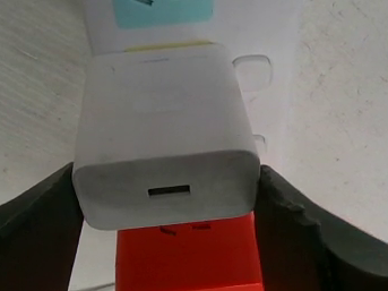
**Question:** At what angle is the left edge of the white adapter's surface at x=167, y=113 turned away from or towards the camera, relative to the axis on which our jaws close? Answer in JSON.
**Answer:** {"direction": "away", "degrees": 5}

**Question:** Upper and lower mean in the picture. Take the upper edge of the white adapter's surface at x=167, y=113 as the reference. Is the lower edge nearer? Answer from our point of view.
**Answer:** yes

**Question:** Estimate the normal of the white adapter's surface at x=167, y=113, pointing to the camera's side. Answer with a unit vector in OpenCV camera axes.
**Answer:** x=-0.07, y=-0.67, z=-0.74

